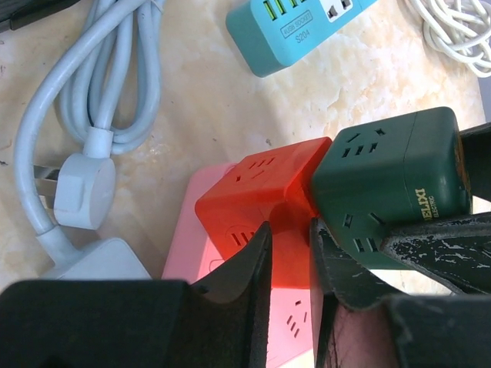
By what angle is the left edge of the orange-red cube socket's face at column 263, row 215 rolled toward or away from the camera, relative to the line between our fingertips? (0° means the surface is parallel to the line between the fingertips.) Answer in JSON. {"direction": "away", "degrees": 27}
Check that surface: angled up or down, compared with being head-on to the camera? down
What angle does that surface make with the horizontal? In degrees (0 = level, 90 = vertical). 68°
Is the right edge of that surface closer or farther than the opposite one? closer
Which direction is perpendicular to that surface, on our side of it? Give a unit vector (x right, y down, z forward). x=-0.56, y=0.35, z=-0.75
